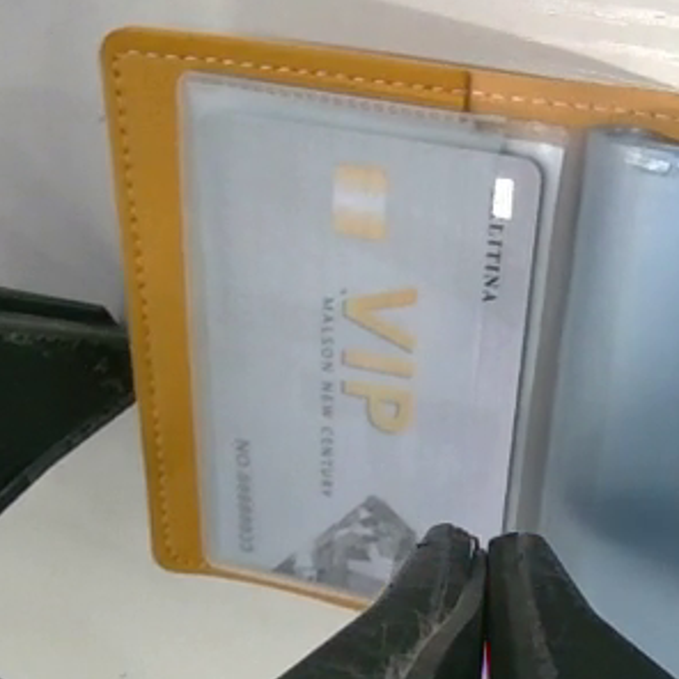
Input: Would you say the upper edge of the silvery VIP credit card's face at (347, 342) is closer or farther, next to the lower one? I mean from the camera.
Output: Closer
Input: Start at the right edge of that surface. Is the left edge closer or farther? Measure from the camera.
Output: Farther
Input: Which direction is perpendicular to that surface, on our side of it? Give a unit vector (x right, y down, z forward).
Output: x=-0.35, y=0.40, z=-0.85
